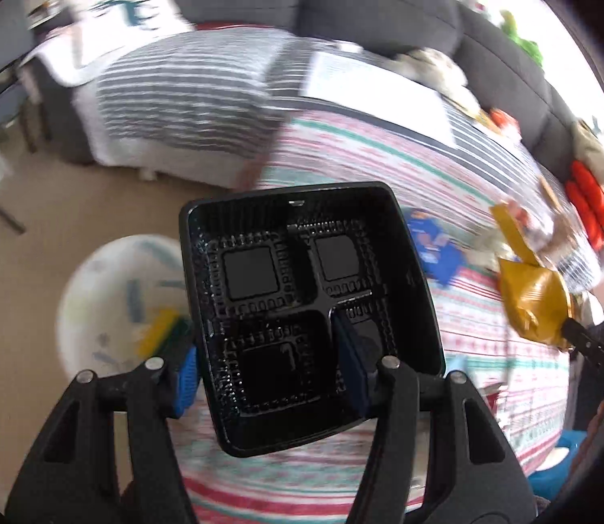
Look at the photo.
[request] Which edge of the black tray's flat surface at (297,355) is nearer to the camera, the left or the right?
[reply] left
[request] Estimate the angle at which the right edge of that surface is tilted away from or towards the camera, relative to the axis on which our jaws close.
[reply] 5° away
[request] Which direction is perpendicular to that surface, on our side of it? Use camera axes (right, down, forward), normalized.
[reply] [0.21, -0.24, -0.95]
